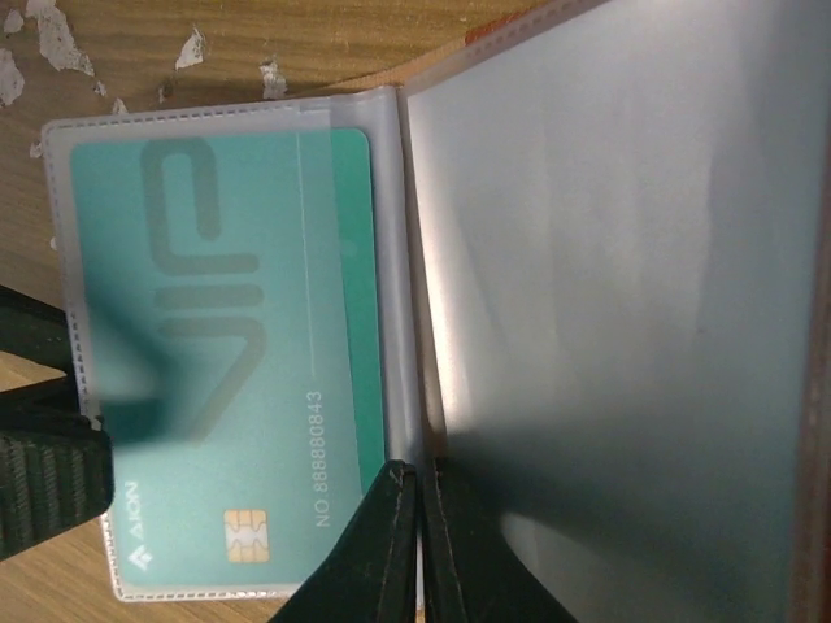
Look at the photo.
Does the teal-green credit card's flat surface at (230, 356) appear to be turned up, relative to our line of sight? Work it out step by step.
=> Normal (right, down, forward): [-0.06, 0.11, -0.99]
Result: no
